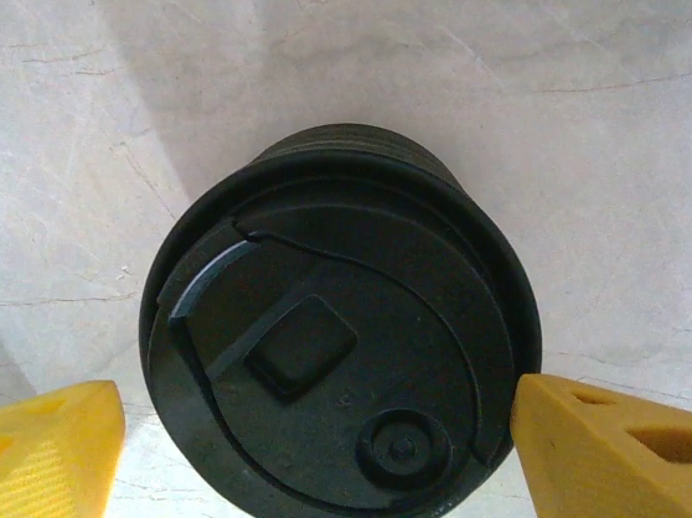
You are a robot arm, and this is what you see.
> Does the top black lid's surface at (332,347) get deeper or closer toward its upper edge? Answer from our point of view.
closer
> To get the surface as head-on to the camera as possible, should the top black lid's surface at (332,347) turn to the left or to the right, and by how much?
turn it to the right by 3°
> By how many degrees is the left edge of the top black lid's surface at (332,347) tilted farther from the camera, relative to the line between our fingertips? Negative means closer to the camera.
5
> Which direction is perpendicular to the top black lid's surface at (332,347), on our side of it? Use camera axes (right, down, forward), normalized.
x=-0.02, y=0.27, z=-0.96
